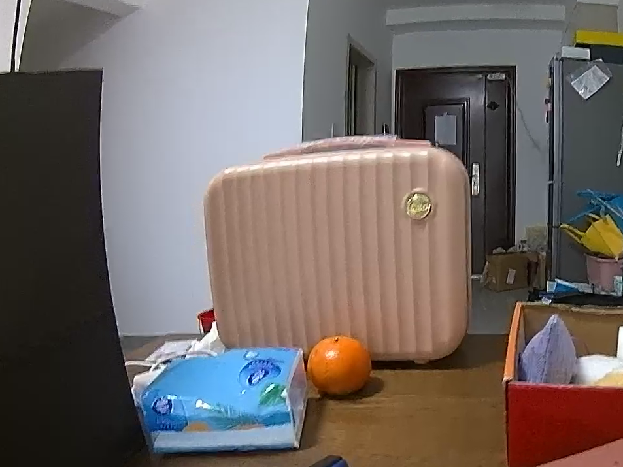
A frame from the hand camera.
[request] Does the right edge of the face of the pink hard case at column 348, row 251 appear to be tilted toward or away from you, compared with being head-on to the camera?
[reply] toward me
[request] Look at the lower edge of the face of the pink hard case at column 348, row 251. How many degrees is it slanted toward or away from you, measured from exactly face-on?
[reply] 8 degrees away from me
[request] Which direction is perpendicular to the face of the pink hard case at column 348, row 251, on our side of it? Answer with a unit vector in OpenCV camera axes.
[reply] [-0.34, 0.10, -0.94]
